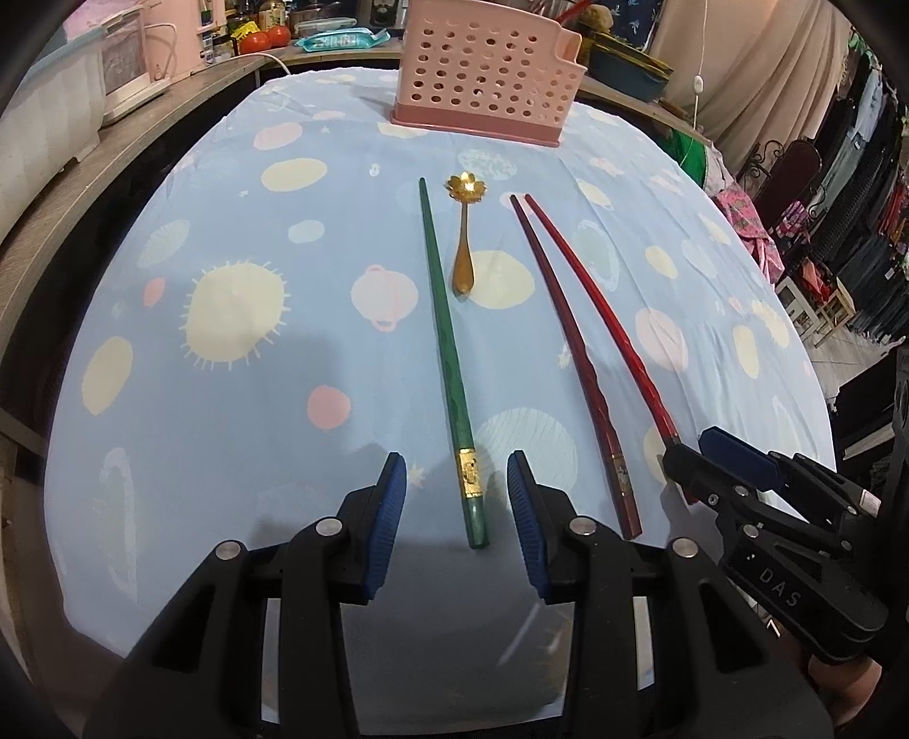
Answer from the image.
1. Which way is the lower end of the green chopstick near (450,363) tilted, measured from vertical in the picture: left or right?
Right
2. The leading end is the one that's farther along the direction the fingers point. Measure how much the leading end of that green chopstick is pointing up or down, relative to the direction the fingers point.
Up by 46°
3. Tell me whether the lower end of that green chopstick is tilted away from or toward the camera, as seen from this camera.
Toward
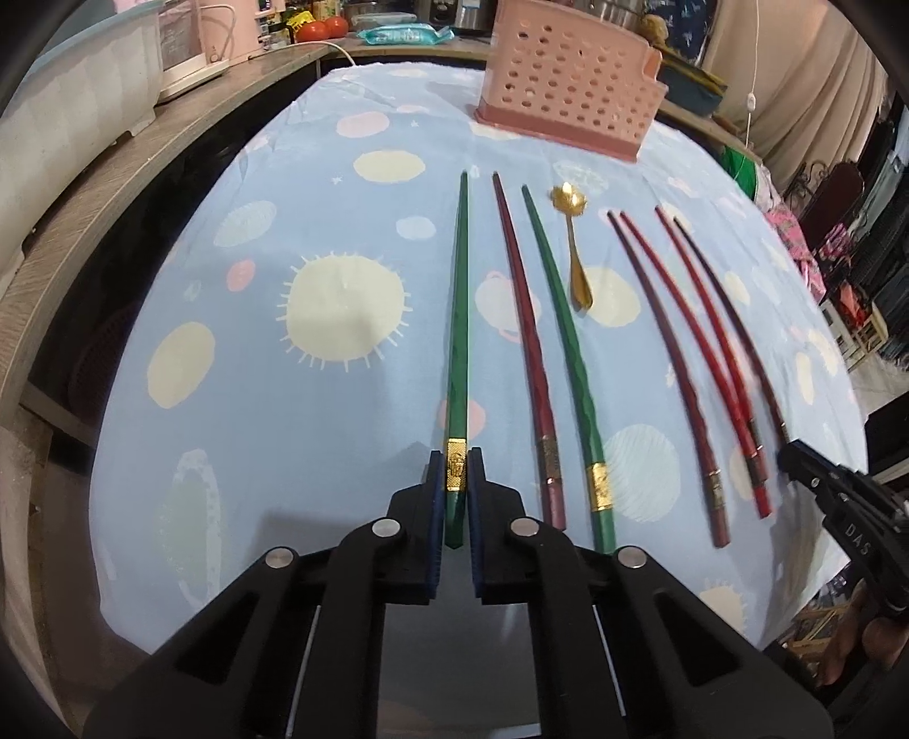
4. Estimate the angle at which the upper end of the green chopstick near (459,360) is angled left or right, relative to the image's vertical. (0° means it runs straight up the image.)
Right by 1°
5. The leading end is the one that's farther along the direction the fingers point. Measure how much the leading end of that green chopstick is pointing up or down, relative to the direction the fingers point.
Up by 44°
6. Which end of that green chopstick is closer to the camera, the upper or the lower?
Lower
